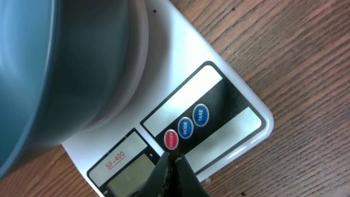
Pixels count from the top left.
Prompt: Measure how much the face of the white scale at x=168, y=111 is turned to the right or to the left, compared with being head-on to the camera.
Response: 18 degrees to the left

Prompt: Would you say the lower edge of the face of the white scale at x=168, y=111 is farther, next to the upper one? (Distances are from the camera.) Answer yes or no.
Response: Yes

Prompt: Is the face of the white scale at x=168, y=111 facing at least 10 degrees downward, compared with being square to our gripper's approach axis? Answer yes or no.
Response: No

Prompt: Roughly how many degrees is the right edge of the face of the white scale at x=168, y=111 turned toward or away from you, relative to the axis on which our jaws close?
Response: 15 degrees toward me

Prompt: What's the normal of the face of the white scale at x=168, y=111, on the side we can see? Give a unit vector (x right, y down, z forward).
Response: [-0.27, 0.13, -0.95]

